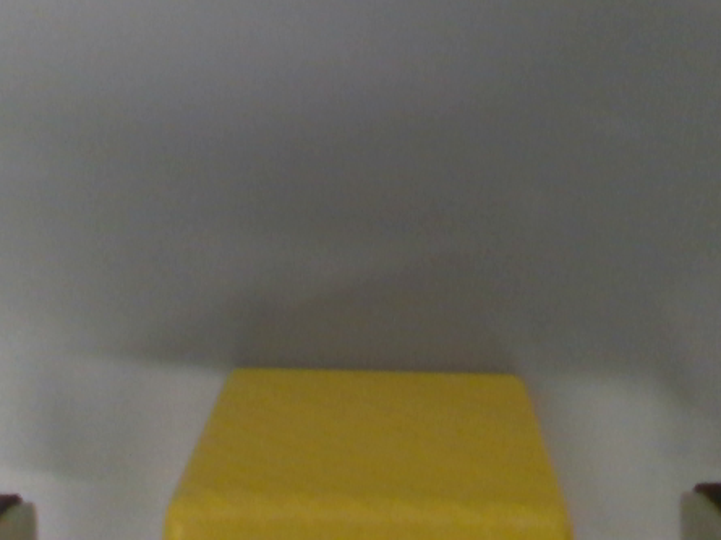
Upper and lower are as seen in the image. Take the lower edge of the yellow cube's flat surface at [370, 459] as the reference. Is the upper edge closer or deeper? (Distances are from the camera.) deeper
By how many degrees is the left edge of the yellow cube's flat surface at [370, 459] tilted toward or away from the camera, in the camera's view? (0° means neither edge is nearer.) 4 deg toward the camera
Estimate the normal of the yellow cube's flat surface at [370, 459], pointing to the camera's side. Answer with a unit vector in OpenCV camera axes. [0.02, -0.97, -0.24]
